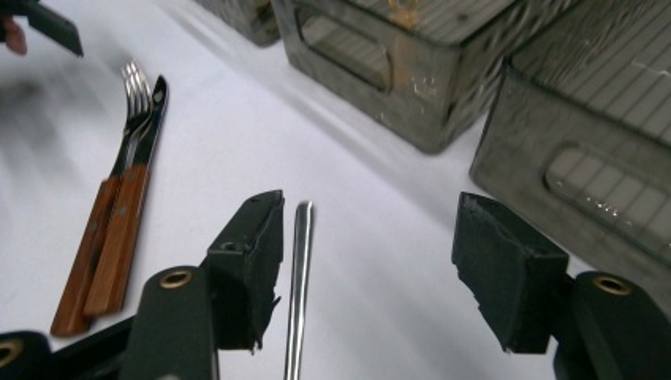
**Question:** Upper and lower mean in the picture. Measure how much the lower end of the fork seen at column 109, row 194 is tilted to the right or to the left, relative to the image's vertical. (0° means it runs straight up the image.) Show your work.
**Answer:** Ends: lower column 59, row 336; upper column 152, row 70
Result: Left by 19°

